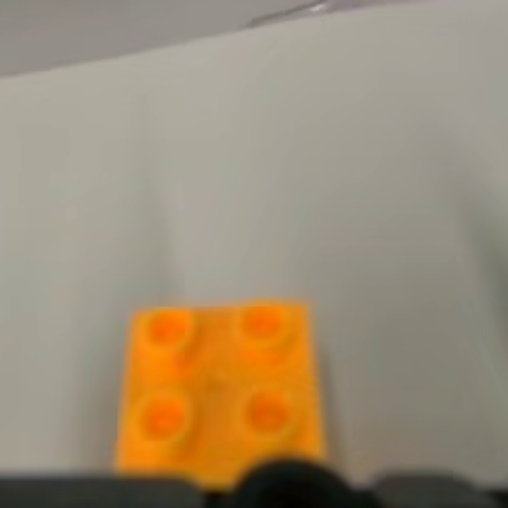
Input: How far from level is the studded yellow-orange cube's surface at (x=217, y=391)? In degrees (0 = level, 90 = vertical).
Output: 18 degrees
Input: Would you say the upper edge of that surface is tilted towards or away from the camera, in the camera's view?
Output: away
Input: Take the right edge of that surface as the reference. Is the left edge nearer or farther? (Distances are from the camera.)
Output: farther
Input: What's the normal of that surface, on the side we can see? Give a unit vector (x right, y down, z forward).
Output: x=-0.18, y=-0.39, z=-0.90
